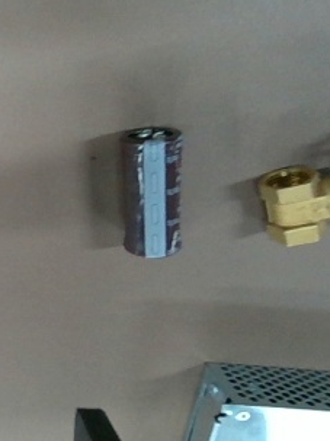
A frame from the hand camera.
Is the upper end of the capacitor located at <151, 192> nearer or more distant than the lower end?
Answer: nearer
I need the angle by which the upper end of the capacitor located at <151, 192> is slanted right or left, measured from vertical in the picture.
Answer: 0 deg
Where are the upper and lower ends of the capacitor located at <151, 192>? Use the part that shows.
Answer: <151, 126> and <152, 256>
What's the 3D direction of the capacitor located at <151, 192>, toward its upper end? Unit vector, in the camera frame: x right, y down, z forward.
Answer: (0.00, -0.93, -0.38)
